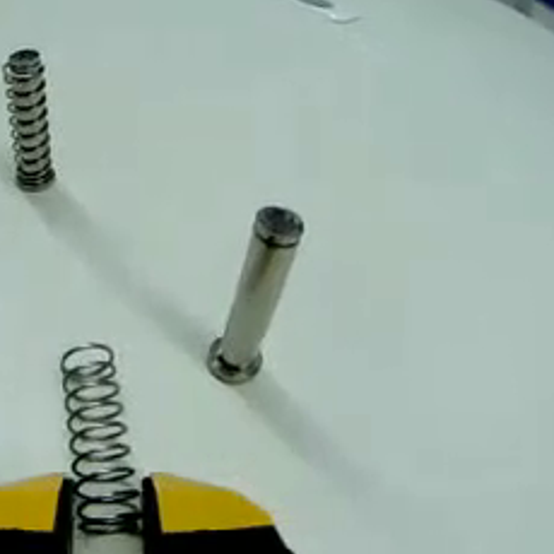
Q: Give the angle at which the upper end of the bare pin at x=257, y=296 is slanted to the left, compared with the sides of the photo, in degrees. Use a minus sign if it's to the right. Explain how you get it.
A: Ends: upper x=285, y=208; lower x=226, y=383
Result: -19
